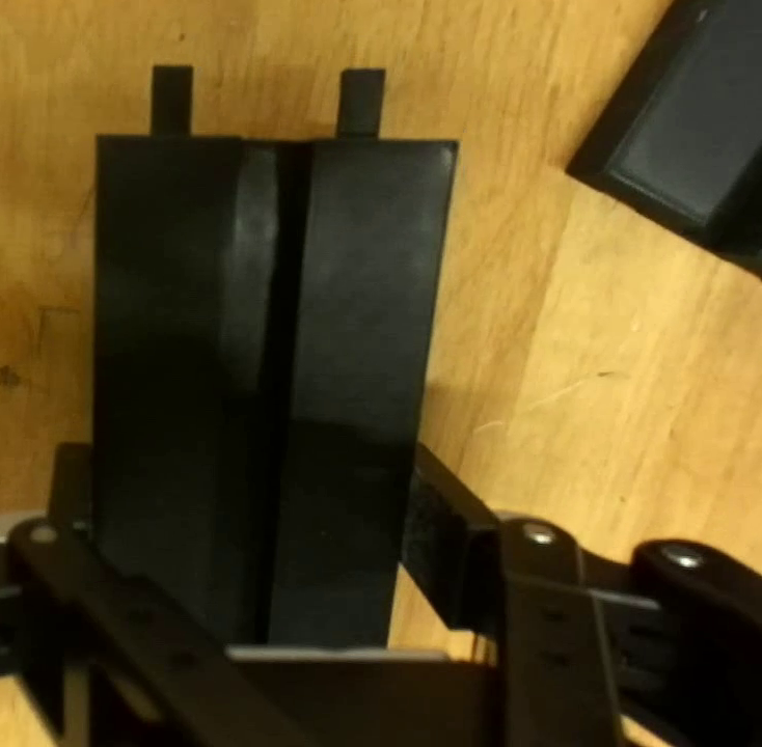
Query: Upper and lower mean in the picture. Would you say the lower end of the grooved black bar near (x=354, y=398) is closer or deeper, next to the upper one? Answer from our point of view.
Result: deeper
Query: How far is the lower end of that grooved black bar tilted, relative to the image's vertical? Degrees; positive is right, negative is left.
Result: -7
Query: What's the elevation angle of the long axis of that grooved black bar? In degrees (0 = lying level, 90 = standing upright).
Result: 6 degrees
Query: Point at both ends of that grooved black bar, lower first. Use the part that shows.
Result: (x=322, y=654) and (x=386, y=140)
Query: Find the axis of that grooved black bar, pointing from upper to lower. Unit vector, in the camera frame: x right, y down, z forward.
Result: x=-0.12, y=0.95, z=0.29
